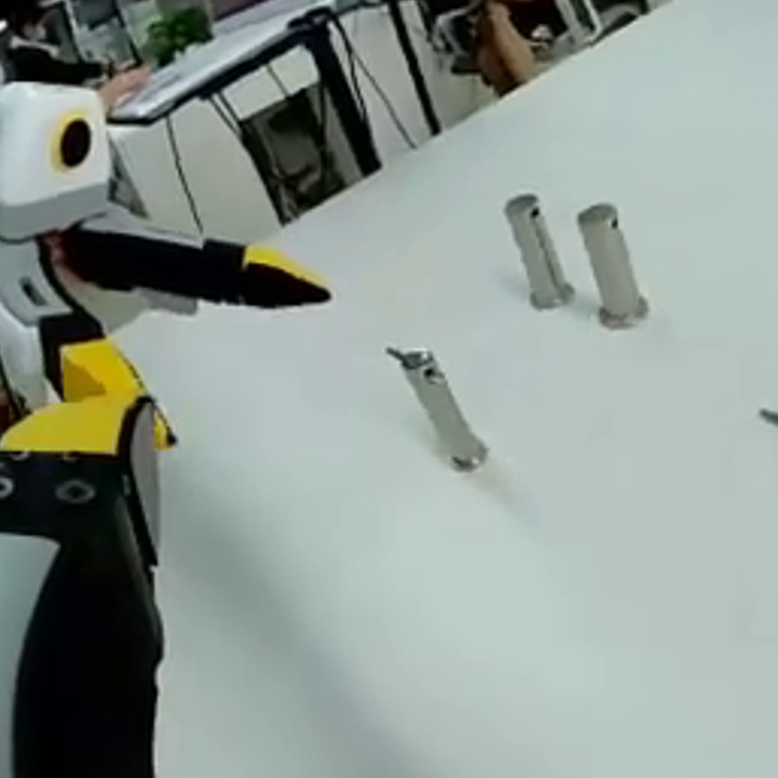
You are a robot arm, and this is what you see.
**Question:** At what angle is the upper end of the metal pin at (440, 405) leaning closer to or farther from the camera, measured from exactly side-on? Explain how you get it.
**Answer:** Ends: upper (406, 340); lower (475, 468)
Axis, lower to upper (right, down, forward): (-0.38, -0.71, -0.59)
Result: 40 degrees closer

